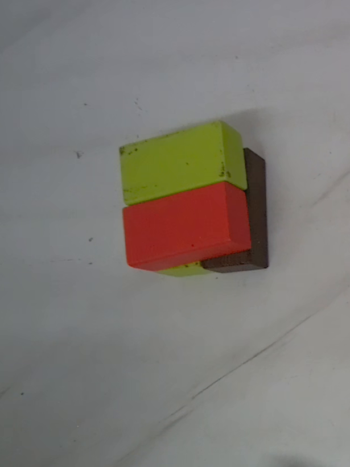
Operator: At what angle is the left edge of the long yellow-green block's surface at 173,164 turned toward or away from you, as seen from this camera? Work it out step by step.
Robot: Normal (right, down, forward): x=-0.71, y=-0.22, z=-0.67
Result: Away from me by 47°.
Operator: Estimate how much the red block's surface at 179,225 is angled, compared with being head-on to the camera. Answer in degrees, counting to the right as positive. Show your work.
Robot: Normal (right, down, forward): x=-0.72, y=-0.20, z=-0.66
Result: -47
